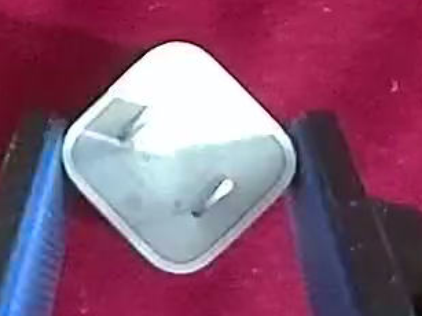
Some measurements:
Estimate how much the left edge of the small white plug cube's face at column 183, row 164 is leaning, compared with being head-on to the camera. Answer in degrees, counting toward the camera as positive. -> -3
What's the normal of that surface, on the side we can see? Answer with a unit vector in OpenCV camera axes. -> (-0.03, 0.03, -1.00)
